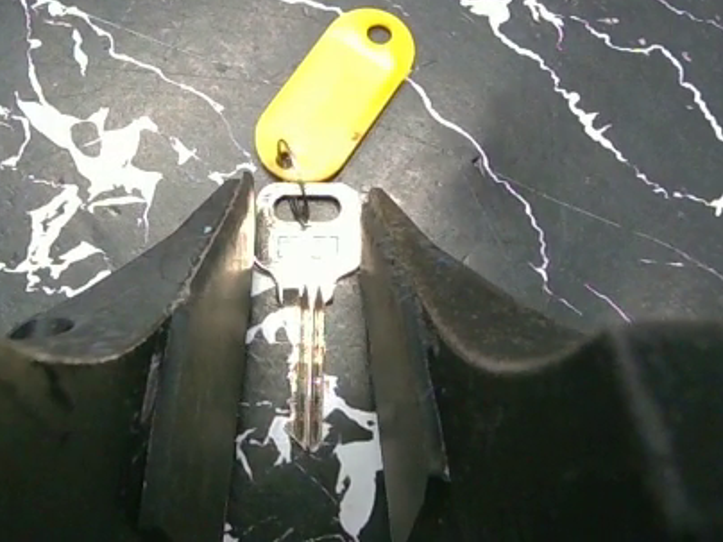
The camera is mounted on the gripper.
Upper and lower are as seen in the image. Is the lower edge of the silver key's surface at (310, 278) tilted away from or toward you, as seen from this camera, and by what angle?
8 degrees toward me
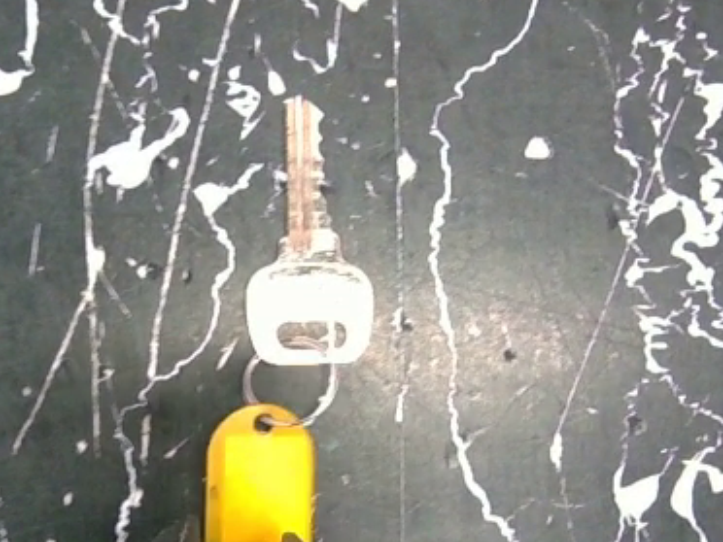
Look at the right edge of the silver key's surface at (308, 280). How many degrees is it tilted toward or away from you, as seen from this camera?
5 degrees away from me
